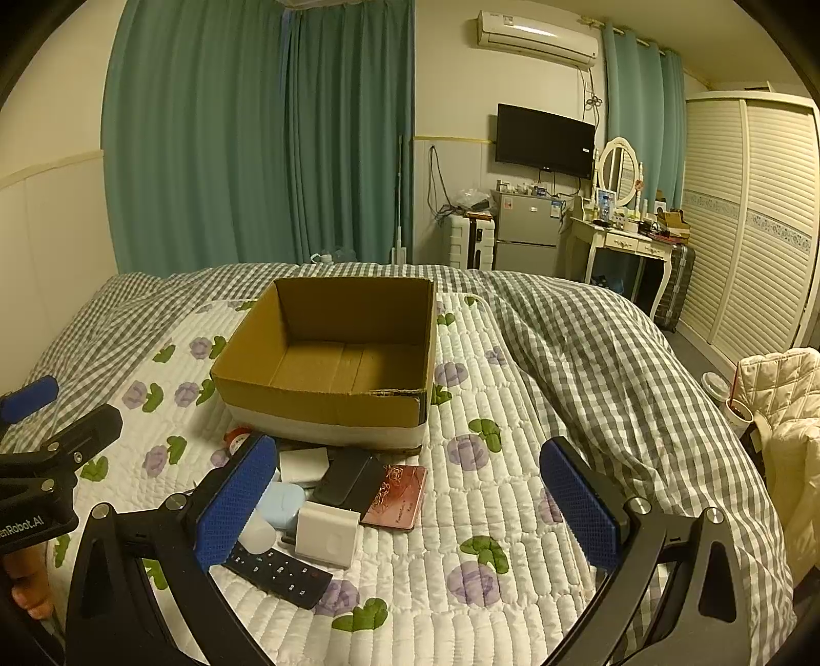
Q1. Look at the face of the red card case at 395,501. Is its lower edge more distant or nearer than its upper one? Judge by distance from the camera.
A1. Nearer.

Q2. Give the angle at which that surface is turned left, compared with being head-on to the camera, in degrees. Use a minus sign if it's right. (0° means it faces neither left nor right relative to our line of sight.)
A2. 13

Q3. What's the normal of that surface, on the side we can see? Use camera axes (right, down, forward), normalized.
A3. x=-0.17, y=-0.81, z=-0.56

